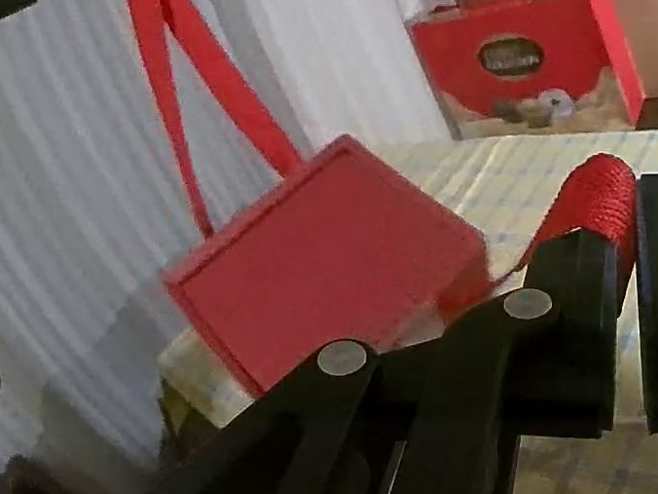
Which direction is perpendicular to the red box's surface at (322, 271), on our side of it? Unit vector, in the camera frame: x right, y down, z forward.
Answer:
[0.08, -0.39, -0.91]
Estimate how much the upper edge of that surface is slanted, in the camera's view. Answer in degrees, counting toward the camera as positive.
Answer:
-21
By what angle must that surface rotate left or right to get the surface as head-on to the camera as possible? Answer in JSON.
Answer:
{"turn": "left", "degrees": 4}
